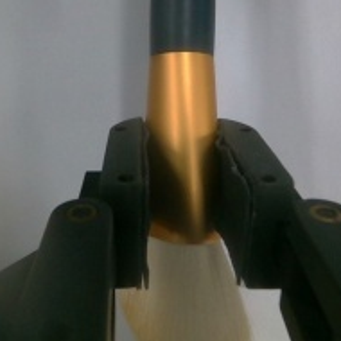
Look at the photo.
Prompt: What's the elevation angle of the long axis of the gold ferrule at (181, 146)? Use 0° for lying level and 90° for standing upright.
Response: 3 deg

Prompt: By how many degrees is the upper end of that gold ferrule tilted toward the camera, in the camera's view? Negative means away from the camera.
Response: 1

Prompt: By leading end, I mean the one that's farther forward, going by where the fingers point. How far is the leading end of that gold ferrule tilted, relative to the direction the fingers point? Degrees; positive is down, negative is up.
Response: -70

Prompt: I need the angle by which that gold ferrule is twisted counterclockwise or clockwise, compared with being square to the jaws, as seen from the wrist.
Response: counterclockwise by 1 deg

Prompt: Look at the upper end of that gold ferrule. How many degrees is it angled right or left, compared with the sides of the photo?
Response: 0 deg

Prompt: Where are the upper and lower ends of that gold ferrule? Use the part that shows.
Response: (180, 52) and (182, 243)

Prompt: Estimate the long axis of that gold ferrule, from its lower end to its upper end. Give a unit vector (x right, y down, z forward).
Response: (0.00, -1.00, -0.08)

